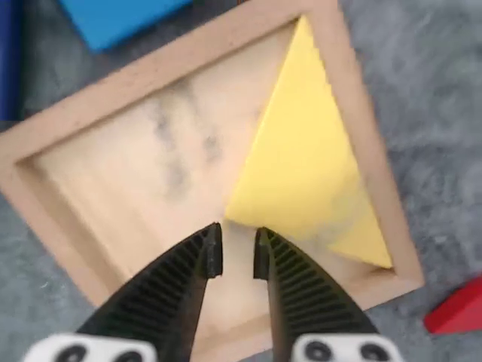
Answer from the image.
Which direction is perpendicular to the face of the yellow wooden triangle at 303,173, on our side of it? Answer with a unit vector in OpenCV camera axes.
(0.00, 0.35, -0.94)

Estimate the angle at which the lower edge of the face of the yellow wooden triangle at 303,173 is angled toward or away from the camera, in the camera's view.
20° away from the camera

